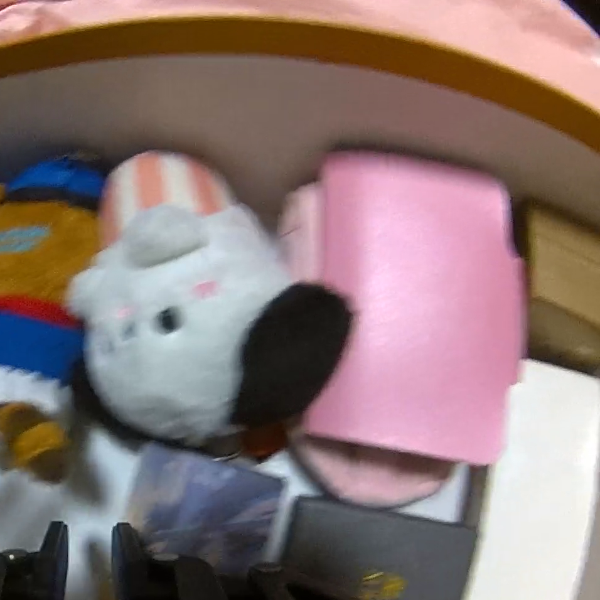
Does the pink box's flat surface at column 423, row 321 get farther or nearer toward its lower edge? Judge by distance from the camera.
Nearer.
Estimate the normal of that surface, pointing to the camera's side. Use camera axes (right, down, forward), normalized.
[-0.01, -0.27, -0.96]
